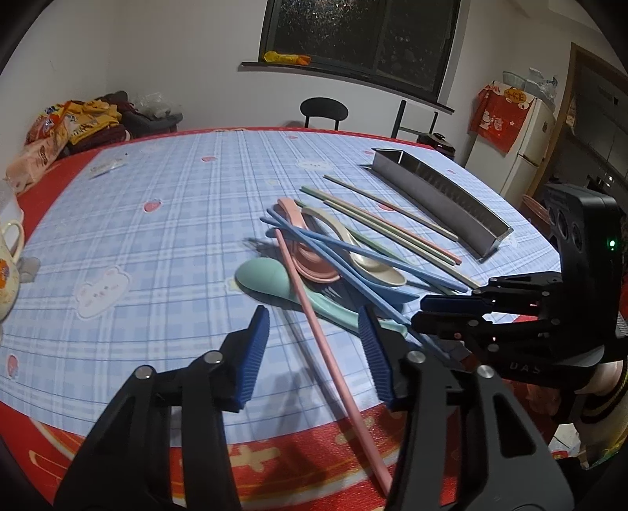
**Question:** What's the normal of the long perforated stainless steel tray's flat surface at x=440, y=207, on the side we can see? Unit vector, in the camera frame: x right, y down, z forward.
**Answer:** [-0.87, 0.34, -0.35]

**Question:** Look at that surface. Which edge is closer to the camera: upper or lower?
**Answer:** Upper.

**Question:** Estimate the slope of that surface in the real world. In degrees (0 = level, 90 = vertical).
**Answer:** 82 degrees.

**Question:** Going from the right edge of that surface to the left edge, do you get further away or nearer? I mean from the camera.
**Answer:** Further away.

